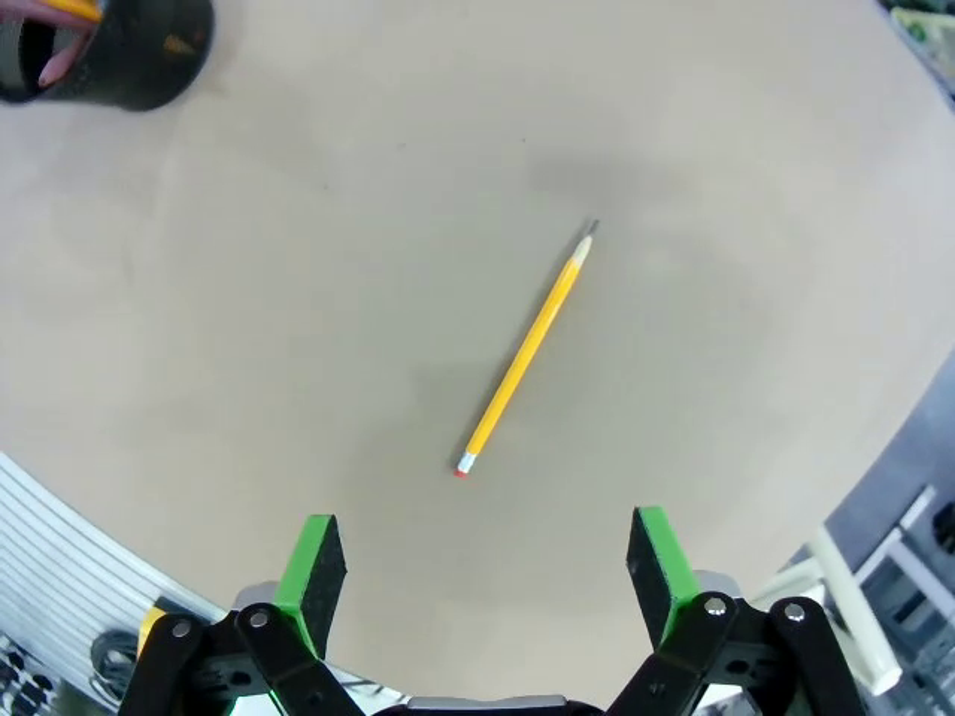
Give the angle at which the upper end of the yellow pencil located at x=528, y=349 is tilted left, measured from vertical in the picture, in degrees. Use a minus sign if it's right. -29
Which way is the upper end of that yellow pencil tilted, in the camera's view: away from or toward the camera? toward
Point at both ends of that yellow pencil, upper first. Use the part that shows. x=597, y=222 and x=457, y=476
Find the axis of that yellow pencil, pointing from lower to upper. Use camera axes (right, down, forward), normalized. [0.45, -0.85, -0.28]
